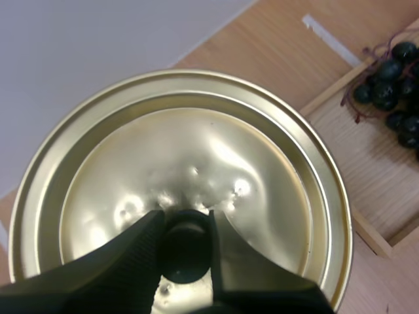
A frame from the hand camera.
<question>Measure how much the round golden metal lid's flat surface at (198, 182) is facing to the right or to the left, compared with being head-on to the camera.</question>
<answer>3° left</answer>
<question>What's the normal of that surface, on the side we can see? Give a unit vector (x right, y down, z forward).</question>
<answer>[-0.01, -0.03, -1.00]</answer>
